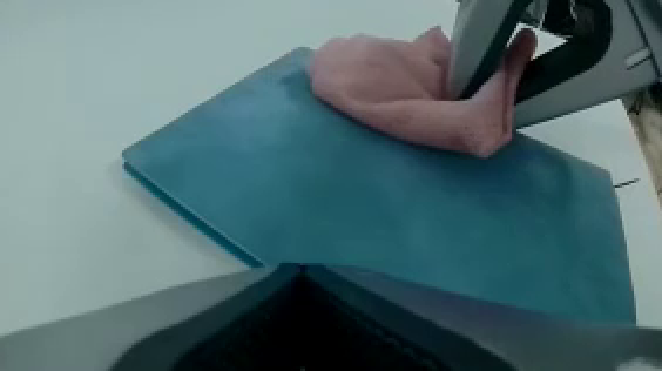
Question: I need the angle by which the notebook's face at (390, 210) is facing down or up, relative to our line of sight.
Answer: 39° up

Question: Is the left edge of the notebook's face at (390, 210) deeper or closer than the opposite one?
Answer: closer

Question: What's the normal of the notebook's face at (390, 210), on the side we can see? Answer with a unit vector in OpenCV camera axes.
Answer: (0.19, -0.65, -0.73)

